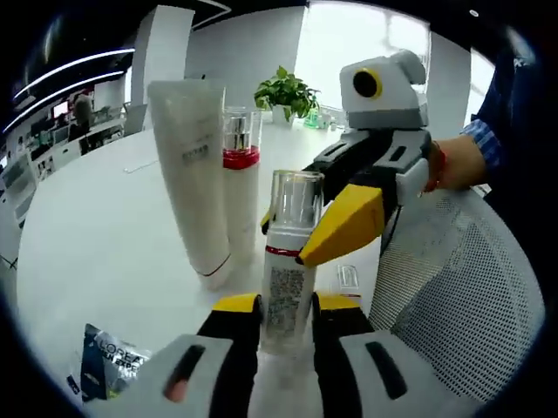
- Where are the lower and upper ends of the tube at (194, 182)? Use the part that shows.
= (219, 287) and (190, 75)
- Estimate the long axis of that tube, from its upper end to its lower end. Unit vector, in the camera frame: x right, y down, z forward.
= (-0.08, 0.83, 0.55)
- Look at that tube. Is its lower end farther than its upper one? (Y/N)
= Y
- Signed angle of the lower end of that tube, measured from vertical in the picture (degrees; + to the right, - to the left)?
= 8
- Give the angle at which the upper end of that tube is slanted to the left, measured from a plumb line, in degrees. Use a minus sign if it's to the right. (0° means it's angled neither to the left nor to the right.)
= 2
